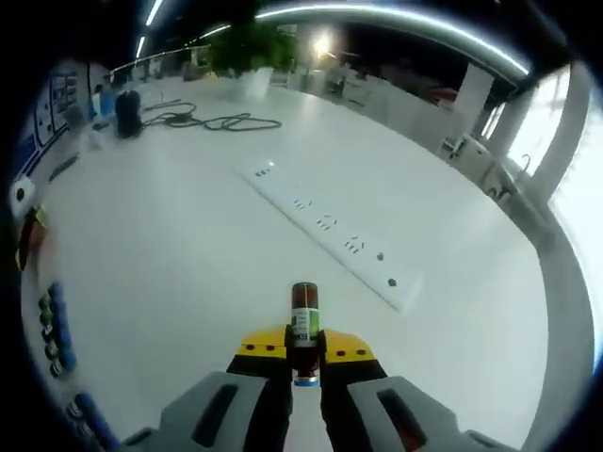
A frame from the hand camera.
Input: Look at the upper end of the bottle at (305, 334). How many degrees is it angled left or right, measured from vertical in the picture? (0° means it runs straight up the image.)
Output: 0 degrees
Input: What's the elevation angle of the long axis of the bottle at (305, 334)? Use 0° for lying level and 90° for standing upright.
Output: 8 degrees
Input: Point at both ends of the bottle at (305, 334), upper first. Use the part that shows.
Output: (305, 282) and (305, 385)
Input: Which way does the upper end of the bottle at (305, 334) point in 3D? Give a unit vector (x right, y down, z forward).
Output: [0.01, -0.83, 0.56]
